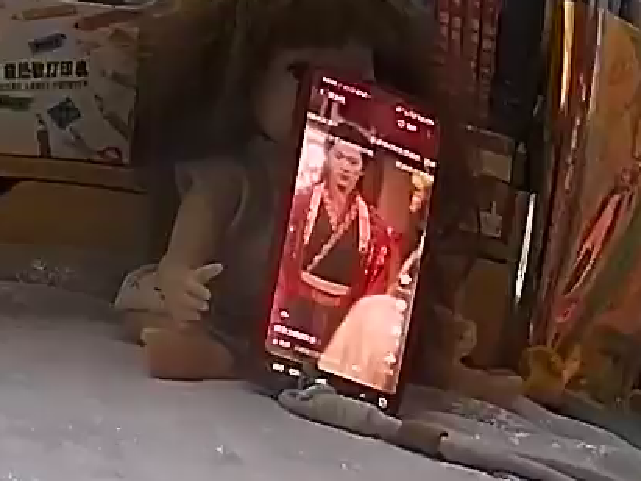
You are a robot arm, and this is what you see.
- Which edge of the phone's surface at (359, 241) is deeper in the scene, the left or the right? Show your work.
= Normal (right, down, forward): (0.38, -0.17, -0.91)
Result: Right.
